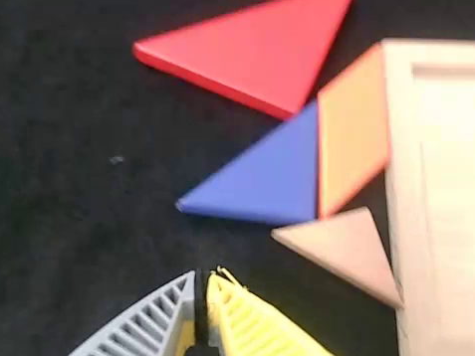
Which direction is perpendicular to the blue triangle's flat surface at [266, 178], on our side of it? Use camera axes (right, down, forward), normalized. [0.06, -0.37, -0.93]
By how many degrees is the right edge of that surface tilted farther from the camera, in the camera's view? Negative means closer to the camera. 7
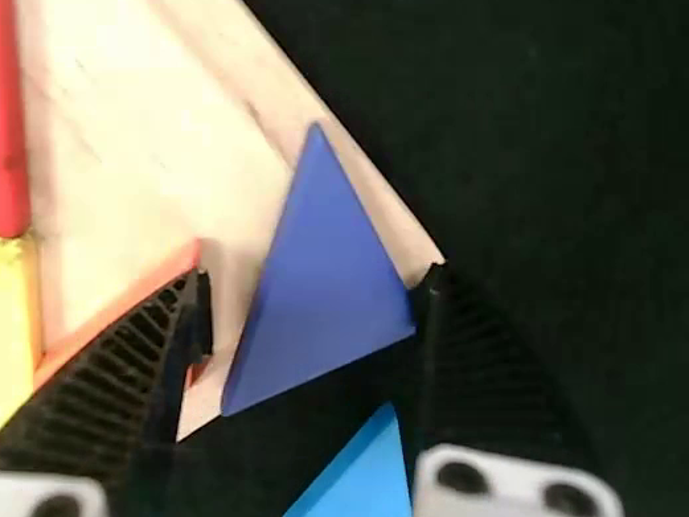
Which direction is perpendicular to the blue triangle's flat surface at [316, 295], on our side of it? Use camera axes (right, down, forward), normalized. [0.16, 0.45, -0.88]
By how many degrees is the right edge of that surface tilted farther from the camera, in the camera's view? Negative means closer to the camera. 8
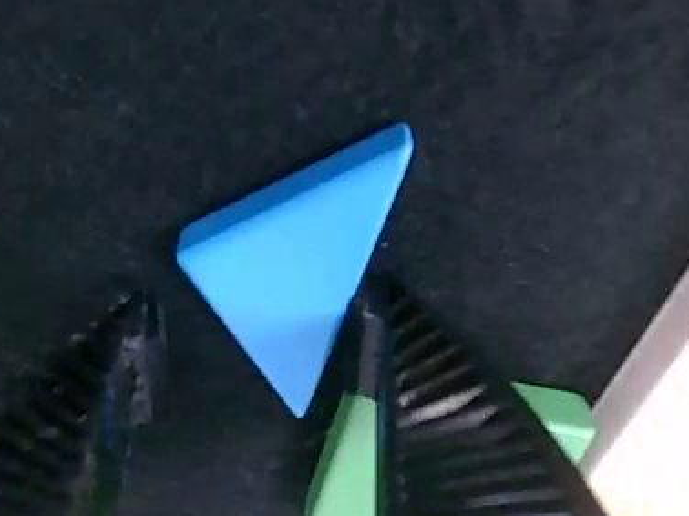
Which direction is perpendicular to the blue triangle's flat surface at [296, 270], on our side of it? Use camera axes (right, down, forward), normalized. [0.10, 0.60, -0.79]
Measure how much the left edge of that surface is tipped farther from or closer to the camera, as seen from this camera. 4 degrees closer
